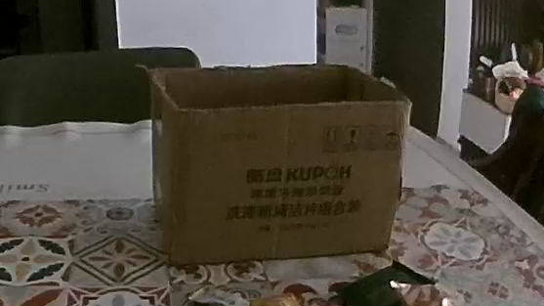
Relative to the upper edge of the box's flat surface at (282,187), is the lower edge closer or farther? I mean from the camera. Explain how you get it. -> Normal (right, down, forward): (0.28, 0.37, -0.89)
Result: Farther.
